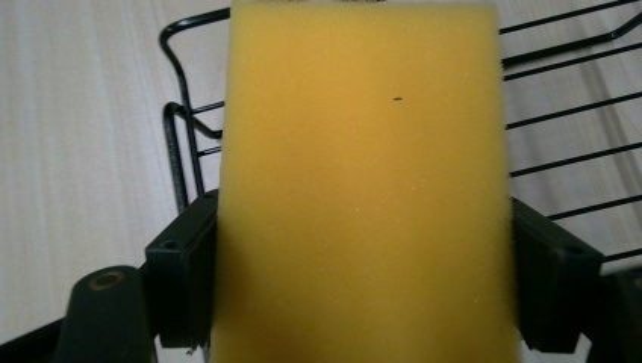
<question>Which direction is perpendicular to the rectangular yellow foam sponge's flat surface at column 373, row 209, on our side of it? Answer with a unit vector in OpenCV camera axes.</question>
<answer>[0.01, -0.13, -0.99]</answer>
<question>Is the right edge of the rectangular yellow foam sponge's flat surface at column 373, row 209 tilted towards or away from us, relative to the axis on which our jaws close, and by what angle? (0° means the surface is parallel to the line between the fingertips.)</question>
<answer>0°</answer>
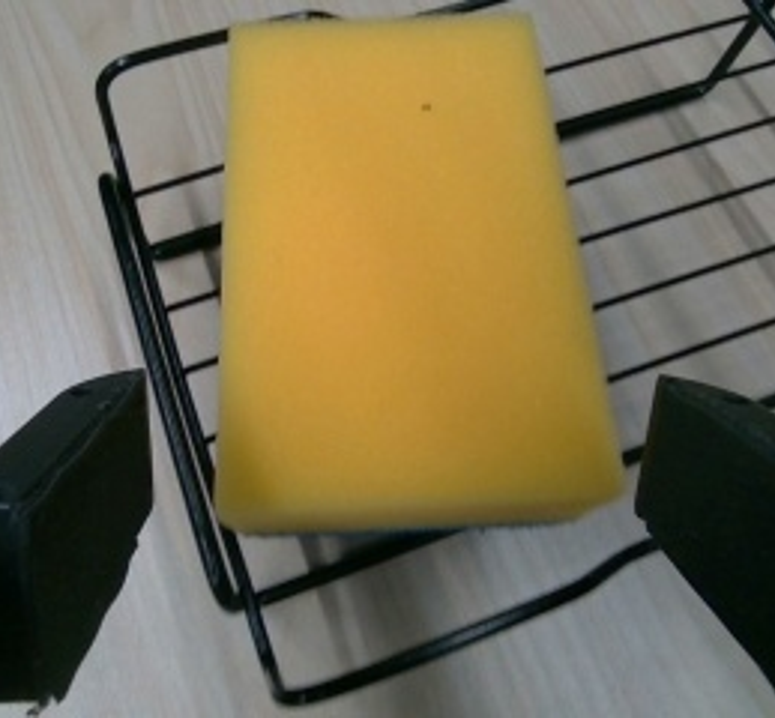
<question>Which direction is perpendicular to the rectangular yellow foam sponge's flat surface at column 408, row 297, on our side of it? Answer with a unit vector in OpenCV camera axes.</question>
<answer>[0.07, -0.36, -0.93]</answer>
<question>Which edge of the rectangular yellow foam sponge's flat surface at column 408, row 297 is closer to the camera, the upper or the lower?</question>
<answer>The lower edge</answer>
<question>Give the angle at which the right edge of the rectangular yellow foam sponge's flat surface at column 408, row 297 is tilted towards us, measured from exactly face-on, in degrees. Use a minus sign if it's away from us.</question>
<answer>-6</answer>
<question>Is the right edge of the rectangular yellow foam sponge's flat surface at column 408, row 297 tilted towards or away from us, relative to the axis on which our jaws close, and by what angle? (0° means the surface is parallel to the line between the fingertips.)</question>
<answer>1° towards us</answer>
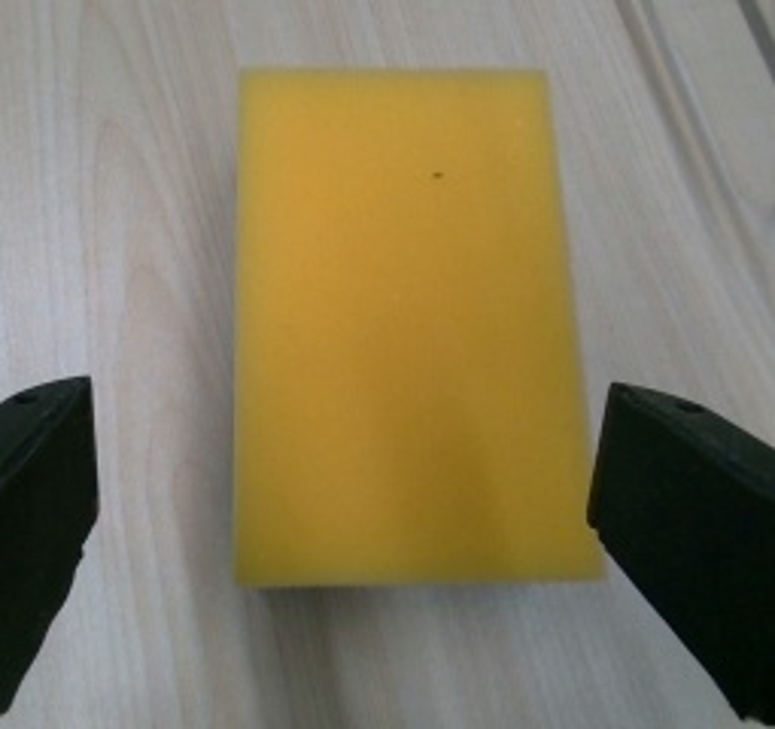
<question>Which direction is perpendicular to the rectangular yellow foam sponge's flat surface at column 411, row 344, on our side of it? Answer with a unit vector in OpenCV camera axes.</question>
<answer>[0.16, -0.23, -0.96]</answer>
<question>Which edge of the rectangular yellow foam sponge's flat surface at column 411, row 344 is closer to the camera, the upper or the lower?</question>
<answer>The lower edge</answer>
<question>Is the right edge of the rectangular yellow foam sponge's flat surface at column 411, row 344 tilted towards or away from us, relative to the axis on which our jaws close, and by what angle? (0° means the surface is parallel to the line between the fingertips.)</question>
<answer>0°</answer>
